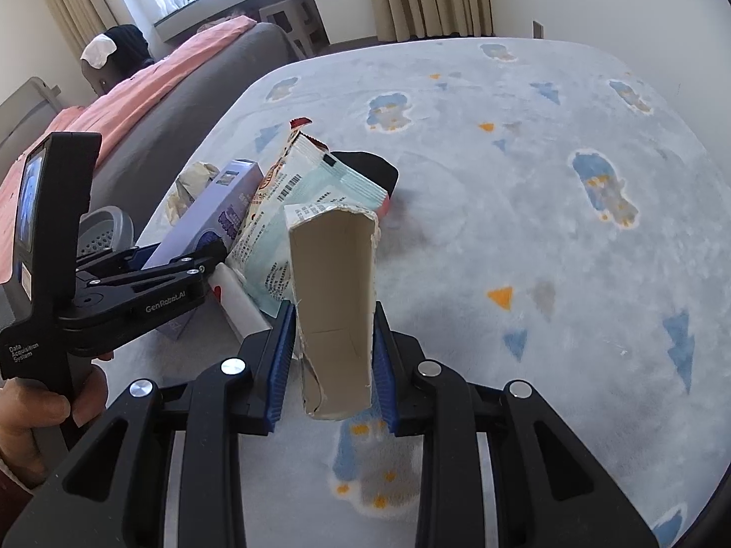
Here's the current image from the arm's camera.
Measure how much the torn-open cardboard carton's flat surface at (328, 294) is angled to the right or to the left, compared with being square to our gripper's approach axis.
9 degrees to the right
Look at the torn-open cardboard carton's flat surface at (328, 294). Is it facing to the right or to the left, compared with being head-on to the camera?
to the right
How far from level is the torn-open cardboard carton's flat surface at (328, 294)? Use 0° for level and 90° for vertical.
60 degrees
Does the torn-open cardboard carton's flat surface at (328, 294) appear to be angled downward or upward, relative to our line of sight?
downward
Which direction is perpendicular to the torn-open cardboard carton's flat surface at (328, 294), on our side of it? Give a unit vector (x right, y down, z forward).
[0.27, 0.38, -0.89]
